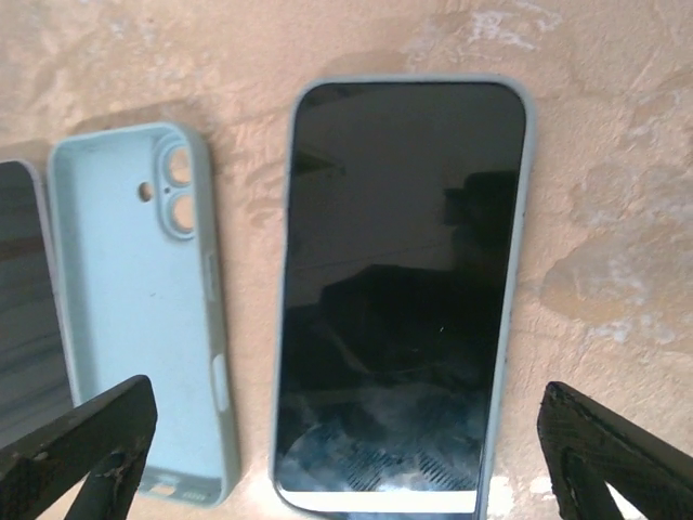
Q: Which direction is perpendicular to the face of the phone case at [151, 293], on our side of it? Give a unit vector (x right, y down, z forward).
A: x=-0.30, y=0.12, z=-0.94
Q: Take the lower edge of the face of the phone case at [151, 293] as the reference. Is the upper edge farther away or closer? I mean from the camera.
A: closer
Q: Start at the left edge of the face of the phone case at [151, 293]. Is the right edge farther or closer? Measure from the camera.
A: closer
